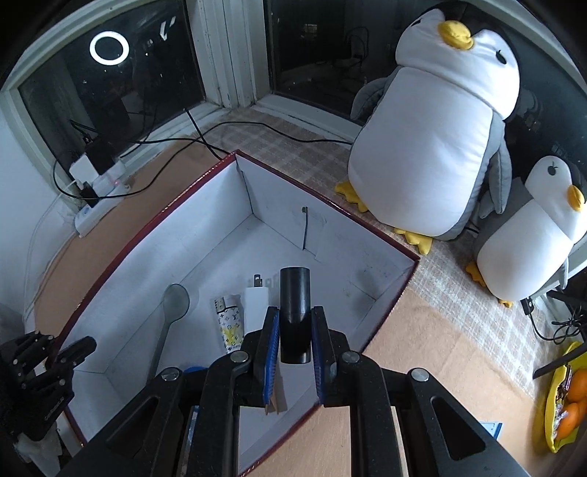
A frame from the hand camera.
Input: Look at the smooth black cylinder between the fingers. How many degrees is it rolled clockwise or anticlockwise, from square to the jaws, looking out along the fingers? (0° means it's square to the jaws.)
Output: anticlockwise by 1 deg
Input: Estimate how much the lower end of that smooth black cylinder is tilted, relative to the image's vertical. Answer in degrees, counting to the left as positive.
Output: -1
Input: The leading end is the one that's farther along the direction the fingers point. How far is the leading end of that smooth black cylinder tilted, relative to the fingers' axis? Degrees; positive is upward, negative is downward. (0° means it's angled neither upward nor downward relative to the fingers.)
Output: 55
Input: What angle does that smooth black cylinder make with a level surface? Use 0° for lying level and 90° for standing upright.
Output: 7 deg
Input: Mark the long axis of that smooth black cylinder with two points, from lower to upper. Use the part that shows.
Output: 296,363 and 294,267
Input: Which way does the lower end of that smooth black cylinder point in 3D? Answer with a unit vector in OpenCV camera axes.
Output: (0.01, 0.91, -0.41)
